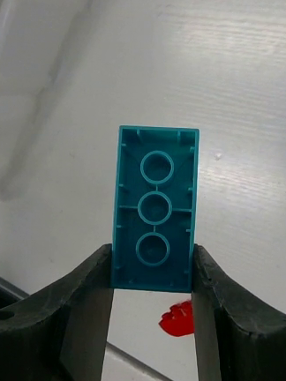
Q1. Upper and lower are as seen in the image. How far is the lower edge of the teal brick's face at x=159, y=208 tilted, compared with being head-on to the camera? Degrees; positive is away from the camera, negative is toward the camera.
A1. -6

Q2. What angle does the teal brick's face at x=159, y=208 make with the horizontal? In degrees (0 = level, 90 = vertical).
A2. 35 degrees

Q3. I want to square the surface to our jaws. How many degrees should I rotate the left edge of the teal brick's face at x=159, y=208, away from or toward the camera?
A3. turn it toward the camera by 5 degrees

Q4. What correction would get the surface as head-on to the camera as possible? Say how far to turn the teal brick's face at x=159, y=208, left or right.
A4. turn it right by 6 degrees

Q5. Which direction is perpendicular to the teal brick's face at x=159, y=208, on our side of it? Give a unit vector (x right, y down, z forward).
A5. x=-0.15, y=-0.15, z=-0.98

